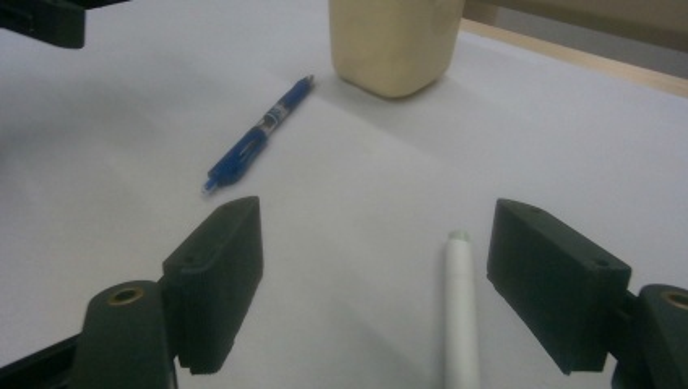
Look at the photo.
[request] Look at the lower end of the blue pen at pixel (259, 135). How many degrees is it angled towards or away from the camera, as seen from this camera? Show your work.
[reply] Ends: lower (207, 195); upper (311, 75)
Axis, upper to lower (right, down, forward): x=-0.33, y=0.67, z=-0.66
Result: 44 degrees towards the camera
